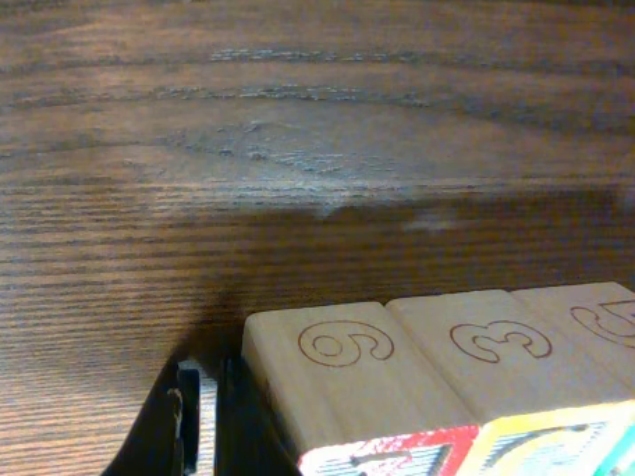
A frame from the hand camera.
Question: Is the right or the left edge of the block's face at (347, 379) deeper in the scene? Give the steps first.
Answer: Normal (right, down, forward): x=0.15, y=-0.82, z=-0.55
Result: Right

